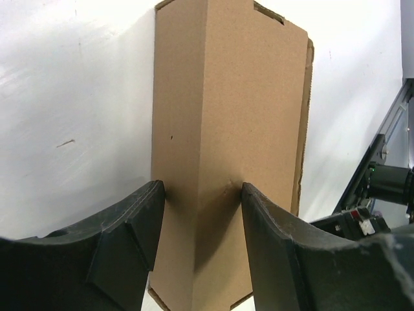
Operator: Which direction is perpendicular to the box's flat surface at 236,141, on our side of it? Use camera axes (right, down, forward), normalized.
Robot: x=0.63, y=0.12, z=-0.76
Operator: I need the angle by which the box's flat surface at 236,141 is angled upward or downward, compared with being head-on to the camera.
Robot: 7 degrees downward
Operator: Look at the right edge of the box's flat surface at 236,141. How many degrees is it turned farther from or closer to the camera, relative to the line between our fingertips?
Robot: 41 degrees farther from the camera
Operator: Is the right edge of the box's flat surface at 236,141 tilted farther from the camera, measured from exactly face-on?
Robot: yes
